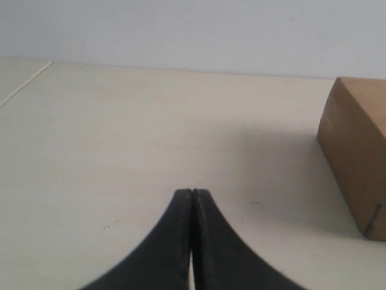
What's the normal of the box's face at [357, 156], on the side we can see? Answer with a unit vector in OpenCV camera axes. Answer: (-1.00, -0.07, 0.05)
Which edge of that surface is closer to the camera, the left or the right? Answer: the right edge
